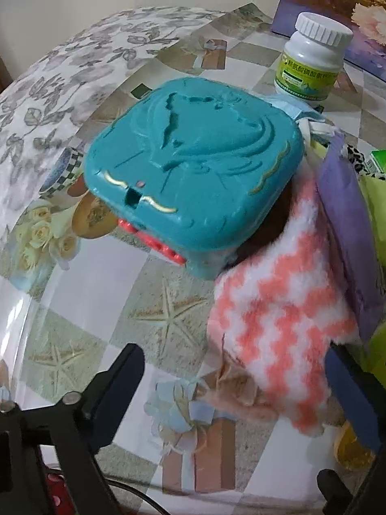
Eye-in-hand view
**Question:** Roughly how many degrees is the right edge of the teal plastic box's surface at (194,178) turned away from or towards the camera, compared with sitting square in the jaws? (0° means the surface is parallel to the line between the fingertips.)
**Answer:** 5 deg away

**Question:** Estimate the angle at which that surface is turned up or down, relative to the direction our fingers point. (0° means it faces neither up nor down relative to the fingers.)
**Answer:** 23 deg up

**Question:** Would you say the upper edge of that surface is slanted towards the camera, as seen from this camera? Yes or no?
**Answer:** No

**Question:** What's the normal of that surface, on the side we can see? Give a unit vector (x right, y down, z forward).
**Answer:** x=-0.06, y=-0.21, z=-0.98

